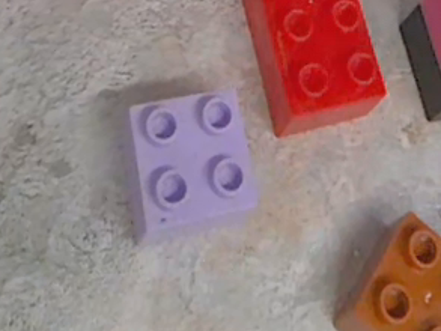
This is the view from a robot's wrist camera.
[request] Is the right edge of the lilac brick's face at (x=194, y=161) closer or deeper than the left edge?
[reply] Deeper
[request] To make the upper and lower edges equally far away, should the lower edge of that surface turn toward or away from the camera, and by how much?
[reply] Turn it 13° away from the camera
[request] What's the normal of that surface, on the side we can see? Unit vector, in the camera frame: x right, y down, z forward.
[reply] [0.16, -0.22, -0.96]
